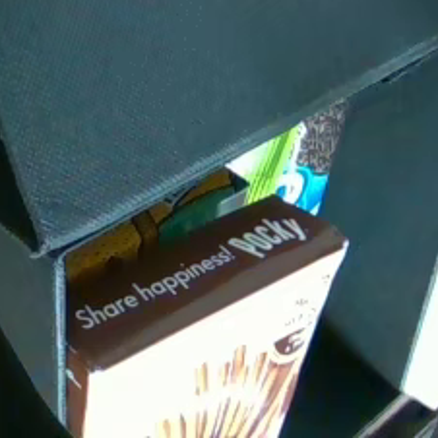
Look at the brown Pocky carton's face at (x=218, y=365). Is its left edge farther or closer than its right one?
Closer
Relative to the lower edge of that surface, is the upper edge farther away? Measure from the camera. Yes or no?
No
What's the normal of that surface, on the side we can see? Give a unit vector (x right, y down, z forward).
(0.72, 0.46, -0.53)
